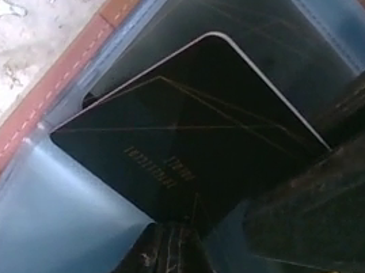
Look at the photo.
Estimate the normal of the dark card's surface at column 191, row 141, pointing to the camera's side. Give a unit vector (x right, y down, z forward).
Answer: [-0.35, 0.65, -0.67]
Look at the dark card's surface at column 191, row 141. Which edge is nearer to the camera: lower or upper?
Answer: upper
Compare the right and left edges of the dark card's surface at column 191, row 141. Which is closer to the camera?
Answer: right
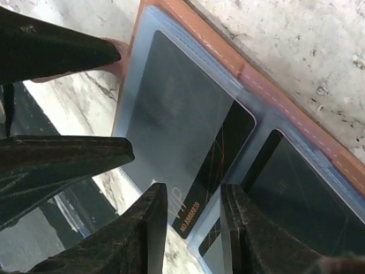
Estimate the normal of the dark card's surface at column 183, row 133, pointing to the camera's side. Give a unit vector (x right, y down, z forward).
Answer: [-0.75, 0.26, -0.60]
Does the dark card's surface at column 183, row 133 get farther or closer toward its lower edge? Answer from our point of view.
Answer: farther
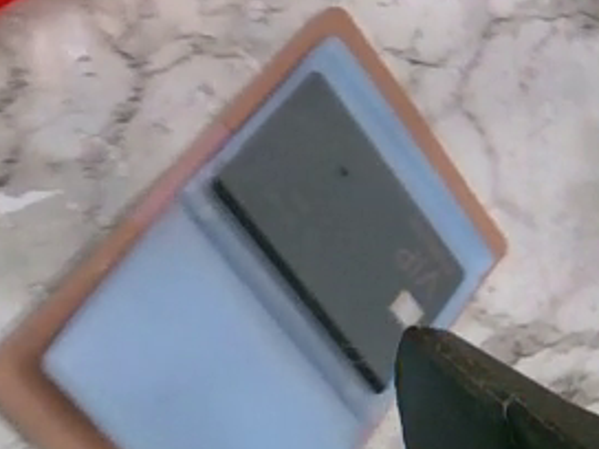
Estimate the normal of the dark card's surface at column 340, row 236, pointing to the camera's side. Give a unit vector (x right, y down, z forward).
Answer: [0.60, -0.09, -0.80]
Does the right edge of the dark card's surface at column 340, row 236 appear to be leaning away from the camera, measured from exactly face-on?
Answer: yes
